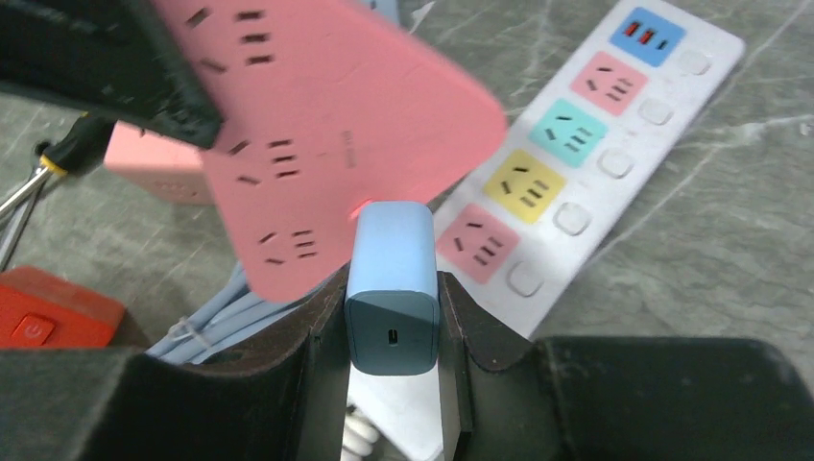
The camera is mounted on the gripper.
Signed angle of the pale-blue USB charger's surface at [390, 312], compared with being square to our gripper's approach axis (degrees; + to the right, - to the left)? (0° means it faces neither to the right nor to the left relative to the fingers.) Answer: 0
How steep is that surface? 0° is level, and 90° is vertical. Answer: 50 deg.
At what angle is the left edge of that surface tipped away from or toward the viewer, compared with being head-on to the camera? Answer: Away from the viewer by 4 deg.
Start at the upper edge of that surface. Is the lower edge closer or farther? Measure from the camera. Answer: Farther.
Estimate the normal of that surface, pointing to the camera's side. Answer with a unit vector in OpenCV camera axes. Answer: [-0.01, 0.53, -0.85]
